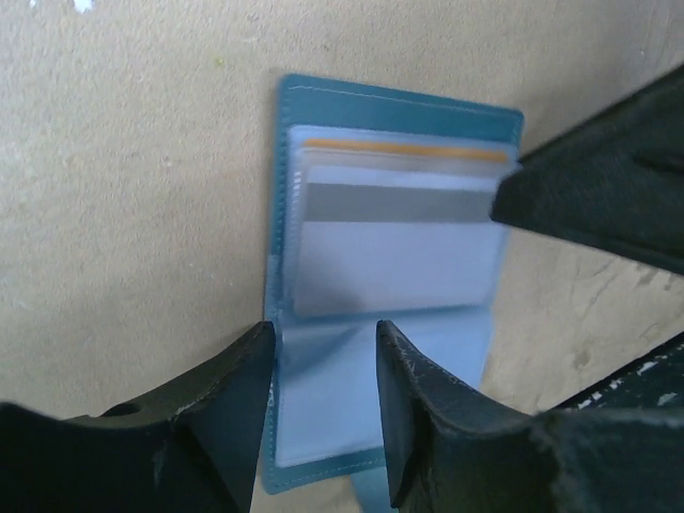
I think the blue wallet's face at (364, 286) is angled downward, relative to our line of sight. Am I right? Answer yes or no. yes
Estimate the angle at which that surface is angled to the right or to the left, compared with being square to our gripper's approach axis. right by 23 degrees
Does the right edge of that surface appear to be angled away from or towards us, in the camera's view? away
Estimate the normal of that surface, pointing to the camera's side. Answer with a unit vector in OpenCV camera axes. (0.35, 0.26, -0.90)
